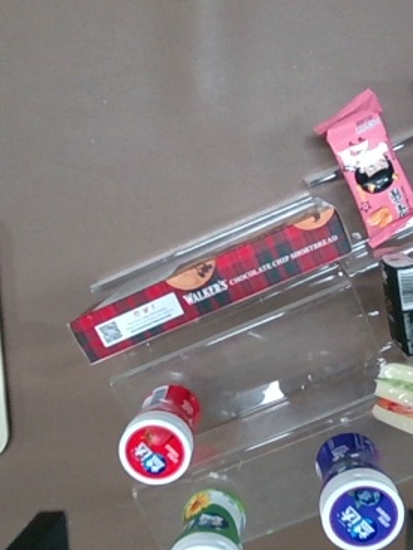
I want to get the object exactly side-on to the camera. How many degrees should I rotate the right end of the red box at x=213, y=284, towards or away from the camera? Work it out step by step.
Ends: right x=343, y=227; left x=78, y=343
Axis, left to right (right, down, forward): (0.90, -0.40, -0.16)
Result: Turn it away from the camera by 10 deg

